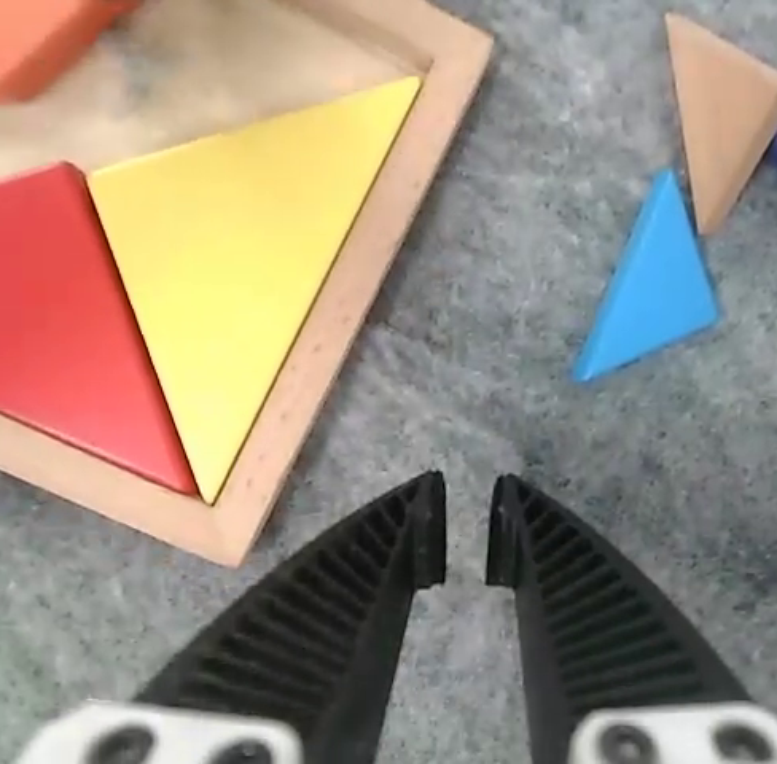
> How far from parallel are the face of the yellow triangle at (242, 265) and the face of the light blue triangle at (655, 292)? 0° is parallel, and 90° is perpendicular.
4°
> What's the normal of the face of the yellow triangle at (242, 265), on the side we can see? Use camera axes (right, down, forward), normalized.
[-0.03, 0.02, -1.00]
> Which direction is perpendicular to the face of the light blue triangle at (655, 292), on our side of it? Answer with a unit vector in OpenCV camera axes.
[0.00, 0.09, -1.00]
